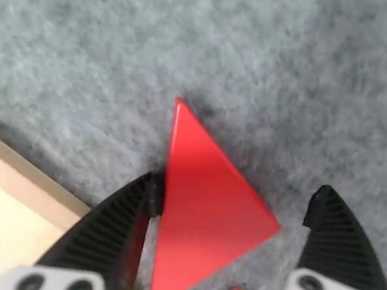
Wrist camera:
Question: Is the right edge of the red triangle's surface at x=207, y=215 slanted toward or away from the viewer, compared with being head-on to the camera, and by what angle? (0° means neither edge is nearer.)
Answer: Away by 7 deg.

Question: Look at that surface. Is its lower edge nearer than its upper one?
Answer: No.

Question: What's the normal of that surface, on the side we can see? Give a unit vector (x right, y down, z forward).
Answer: [0.05, 0.41, -0.91]

